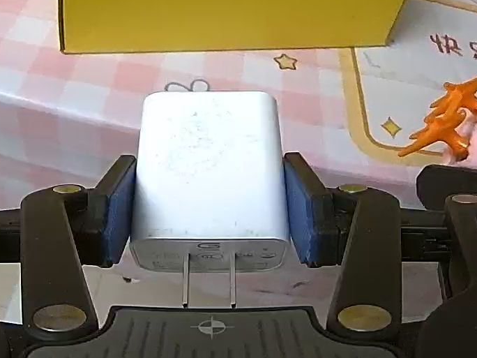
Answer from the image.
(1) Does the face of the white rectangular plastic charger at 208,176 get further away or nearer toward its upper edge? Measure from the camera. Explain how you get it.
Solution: Normal (right, down, forward): [-0.03, -0.50, -0.86]
Result: Further away
